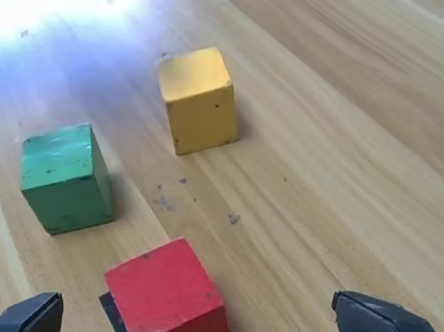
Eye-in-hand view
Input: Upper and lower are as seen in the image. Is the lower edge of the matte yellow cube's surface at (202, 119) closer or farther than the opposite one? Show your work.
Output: Normal (right, down, forward): [0.21, 0.65, -0.73]
Result: Farther.
